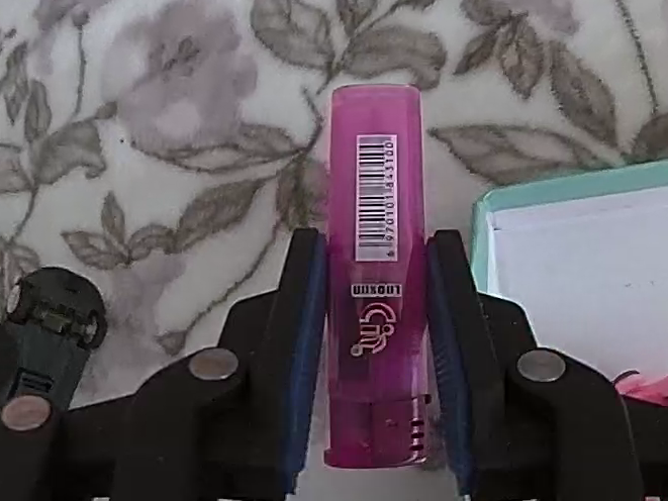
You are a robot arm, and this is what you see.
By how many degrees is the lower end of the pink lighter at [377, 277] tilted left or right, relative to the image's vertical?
0 deg
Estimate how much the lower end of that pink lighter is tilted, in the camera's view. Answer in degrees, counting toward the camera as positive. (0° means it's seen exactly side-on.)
8
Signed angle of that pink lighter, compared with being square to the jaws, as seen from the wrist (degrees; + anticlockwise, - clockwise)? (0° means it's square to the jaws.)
0
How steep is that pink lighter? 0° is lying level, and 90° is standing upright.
2 deg
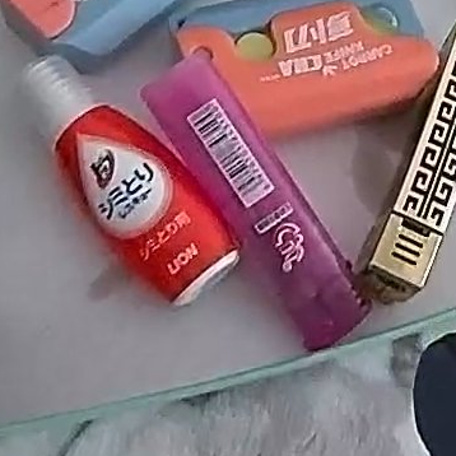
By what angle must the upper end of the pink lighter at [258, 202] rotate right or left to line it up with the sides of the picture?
turn it 32 deg right
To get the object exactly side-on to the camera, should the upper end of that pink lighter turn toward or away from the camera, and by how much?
turn it 9 deg away from the camera
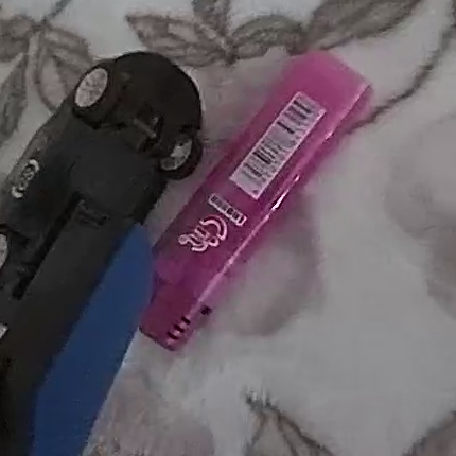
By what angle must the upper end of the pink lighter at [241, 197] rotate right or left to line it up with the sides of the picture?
turn it 35 deg left
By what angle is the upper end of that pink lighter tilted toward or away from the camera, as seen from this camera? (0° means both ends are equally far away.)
0 deg
